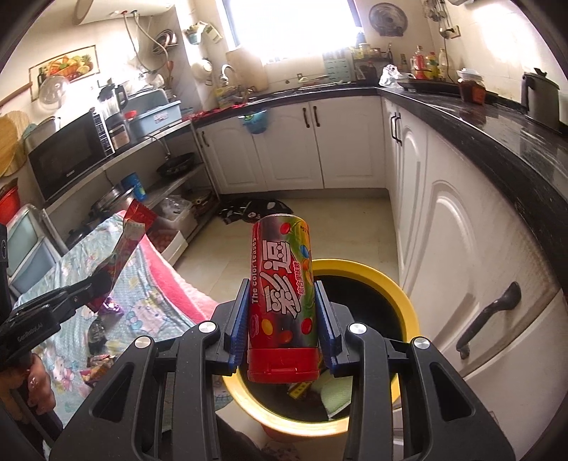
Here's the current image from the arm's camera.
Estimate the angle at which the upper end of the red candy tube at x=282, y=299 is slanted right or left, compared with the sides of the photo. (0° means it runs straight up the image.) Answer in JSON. {"direction": "left", "degrees": 2}
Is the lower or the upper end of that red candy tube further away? Upper.
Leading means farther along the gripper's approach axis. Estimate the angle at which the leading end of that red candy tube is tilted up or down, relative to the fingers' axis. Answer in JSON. {"direction": "up", "degrees": 44}
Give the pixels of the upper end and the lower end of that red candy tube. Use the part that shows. x=279, y=214 and x=285, y=383
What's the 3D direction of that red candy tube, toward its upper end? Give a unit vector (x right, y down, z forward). (-0.04, -0.85, 0.52)
